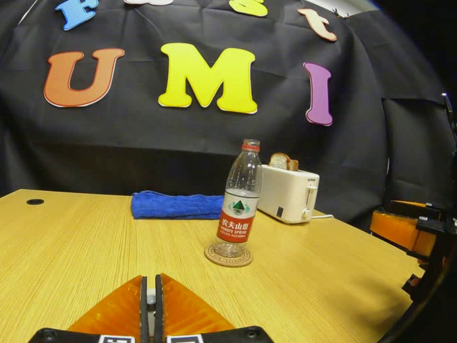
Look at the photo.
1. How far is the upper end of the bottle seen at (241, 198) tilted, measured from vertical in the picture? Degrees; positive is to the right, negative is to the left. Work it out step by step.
Ends: upper (250, 139); lower (226, 257)
Result: 12
